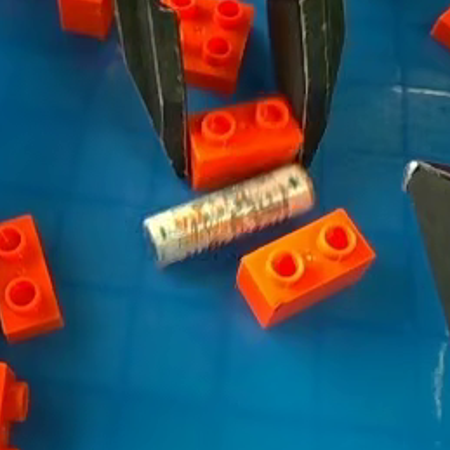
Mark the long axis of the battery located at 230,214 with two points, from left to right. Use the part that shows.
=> 150,244 and 312,183
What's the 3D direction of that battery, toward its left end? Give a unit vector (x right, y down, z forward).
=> (-0.92, 0.35, -0.16)
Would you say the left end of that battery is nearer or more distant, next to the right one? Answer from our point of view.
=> Nearer
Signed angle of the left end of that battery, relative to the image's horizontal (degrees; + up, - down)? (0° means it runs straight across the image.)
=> -21
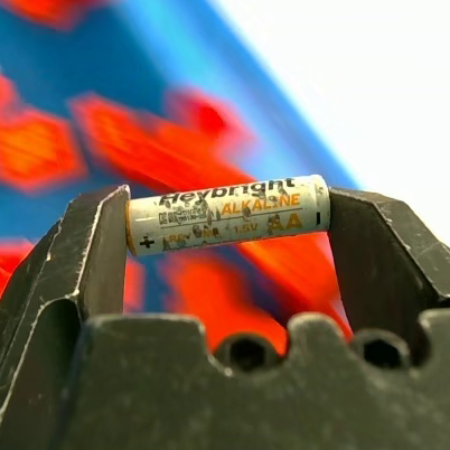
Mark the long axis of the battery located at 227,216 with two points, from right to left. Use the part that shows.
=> 330,202 and 126,231
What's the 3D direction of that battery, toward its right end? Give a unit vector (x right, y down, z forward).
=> (0.99, -0.14, -0.05)
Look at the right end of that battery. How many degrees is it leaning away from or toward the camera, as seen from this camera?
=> 3° toward
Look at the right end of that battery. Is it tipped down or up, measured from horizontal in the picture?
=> Up
